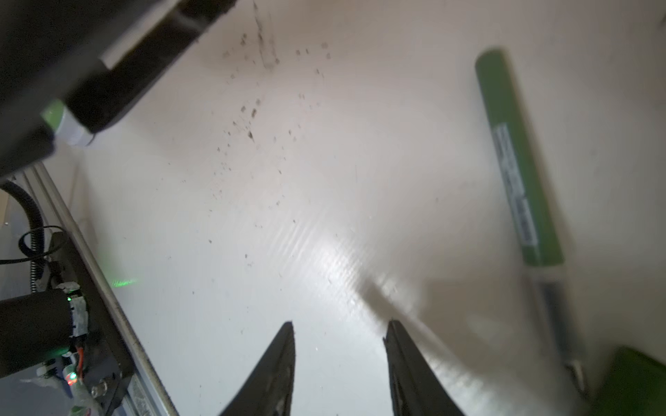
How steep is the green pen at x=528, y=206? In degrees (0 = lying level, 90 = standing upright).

1°.

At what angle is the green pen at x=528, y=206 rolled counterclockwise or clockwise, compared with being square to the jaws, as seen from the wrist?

13° CCW.

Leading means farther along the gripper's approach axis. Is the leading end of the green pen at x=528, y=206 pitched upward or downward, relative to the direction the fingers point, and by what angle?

57° up.

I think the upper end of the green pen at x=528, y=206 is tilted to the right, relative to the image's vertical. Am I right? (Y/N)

N

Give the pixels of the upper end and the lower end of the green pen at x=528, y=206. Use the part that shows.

x=486, y=50 and x=579, y=396

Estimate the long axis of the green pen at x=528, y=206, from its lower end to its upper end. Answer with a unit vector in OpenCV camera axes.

[-0.19, -0.98, 0.09]

